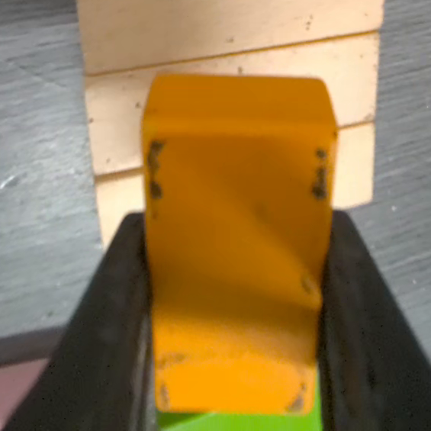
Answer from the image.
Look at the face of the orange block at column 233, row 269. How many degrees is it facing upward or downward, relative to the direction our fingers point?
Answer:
Upward by 12 degrees
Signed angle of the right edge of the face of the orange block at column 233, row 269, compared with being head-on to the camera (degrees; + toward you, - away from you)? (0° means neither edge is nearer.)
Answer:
3
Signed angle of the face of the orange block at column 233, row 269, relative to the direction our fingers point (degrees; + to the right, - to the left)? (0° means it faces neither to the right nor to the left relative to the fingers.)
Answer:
-3
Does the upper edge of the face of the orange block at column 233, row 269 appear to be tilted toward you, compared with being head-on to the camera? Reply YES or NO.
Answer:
YES
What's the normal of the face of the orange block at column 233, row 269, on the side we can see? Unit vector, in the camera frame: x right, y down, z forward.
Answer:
(-0.07, 0.65, -0.76)
